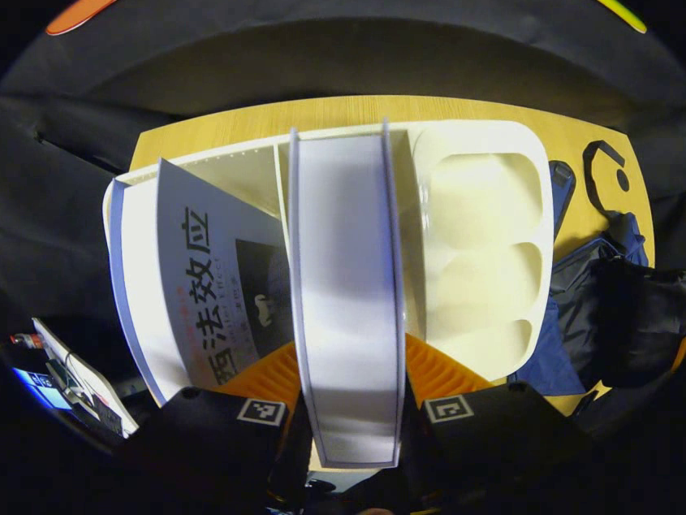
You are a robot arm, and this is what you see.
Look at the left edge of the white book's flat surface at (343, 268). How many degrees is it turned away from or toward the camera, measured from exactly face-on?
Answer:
1 deg away
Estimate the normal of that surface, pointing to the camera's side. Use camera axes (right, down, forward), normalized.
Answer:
(-0.01, -0.04, -1.00)
